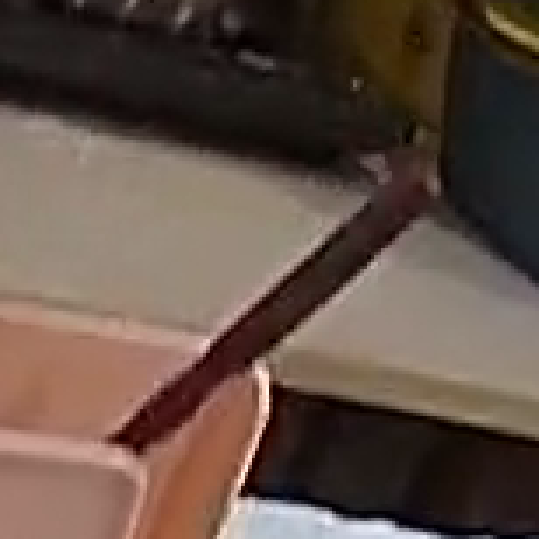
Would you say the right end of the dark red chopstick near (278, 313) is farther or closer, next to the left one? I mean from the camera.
closer
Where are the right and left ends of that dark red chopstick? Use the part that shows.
(433, 175) and (120, 450)
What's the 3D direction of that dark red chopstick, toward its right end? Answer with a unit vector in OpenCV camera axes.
(0.75, -0.65, -0.14)
